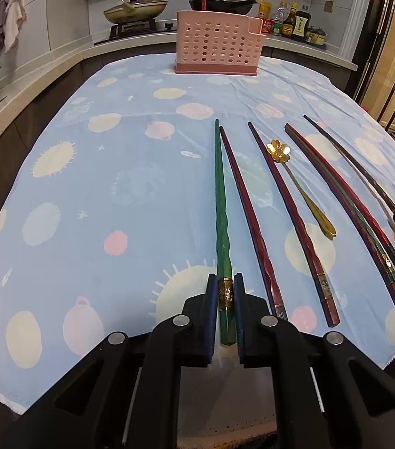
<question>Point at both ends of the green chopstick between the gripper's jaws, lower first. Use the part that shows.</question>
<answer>(229, 345) and (216, 119)</answer>
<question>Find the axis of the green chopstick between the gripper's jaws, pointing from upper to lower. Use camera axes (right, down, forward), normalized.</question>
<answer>x=-0.02, y=0.82, z=-0.58</answer>
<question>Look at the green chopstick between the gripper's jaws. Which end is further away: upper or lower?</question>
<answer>The upper end.</answer>
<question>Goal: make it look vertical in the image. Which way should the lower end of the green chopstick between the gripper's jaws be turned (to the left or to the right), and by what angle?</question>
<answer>Turn it 3 deg to the left.</answer>
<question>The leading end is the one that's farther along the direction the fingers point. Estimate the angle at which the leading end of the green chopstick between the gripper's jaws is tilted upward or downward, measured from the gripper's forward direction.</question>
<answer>39 deg upward.</answer>
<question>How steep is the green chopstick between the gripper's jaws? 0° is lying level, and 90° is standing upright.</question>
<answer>2 deg.</answer>
